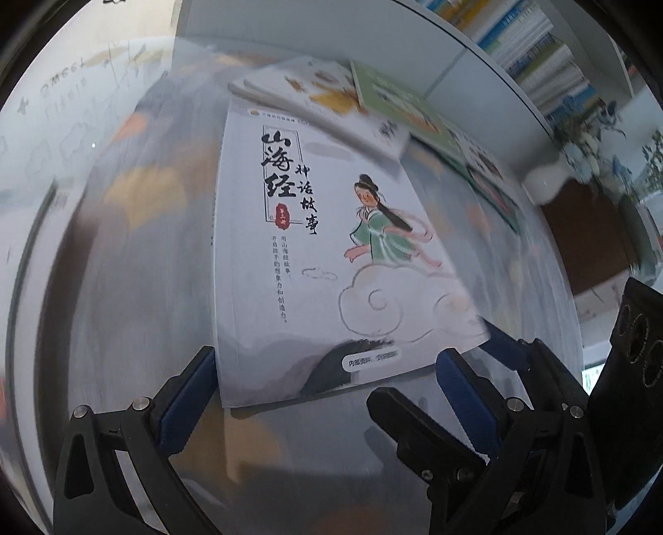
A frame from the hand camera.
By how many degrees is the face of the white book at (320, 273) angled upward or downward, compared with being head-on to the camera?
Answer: up by 25 degrees
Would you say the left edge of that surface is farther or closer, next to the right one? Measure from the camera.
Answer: closer
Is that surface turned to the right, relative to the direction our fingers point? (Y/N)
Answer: Y
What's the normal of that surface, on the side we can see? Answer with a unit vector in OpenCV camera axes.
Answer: x=0.38, y=-0.41, z=-0.83
